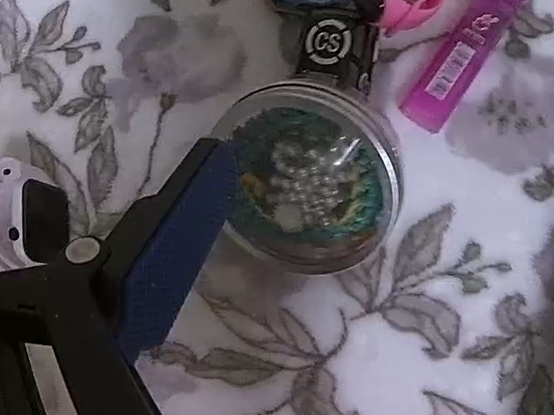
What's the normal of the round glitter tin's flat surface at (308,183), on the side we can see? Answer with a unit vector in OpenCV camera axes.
[-0.21, 0.32, -0.92]
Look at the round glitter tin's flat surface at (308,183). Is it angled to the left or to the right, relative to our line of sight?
left
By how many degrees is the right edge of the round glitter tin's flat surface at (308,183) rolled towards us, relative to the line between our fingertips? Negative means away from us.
-5
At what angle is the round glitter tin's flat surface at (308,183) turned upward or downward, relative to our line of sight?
16 degrees down
